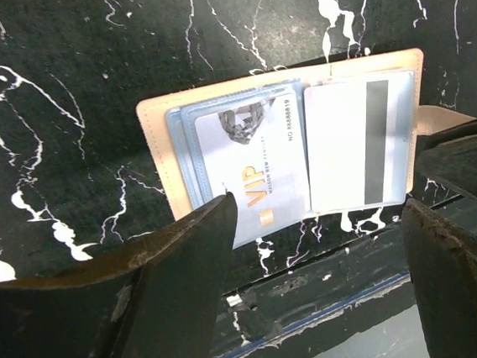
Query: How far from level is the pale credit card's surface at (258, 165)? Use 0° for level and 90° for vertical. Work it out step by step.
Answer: Normal (right, down, forward): [0.31, 0.49, -0.82]
Up: [0.24, 0.50, -0.83]
Result: 5 deg
